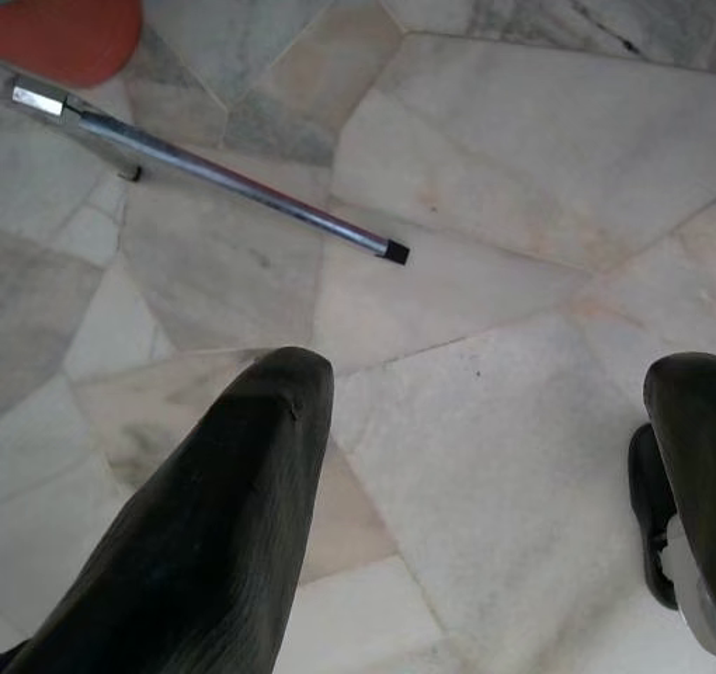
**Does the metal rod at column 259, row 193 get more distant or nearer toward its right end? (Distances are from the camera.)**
more distant

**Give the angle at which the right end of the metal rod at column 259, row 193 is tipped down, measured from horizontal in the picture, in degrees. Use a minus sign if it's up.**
23

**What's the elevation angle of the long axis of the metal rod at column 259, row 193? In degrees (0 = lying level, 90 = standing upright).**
57 degrees

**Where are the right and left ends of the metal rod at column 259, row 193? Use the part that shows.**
column 407, row 257 and column 75, row 114

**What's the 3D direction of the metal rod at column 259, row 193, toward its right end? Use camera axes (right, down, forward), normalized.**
(0.78, 0.22, 0.58)

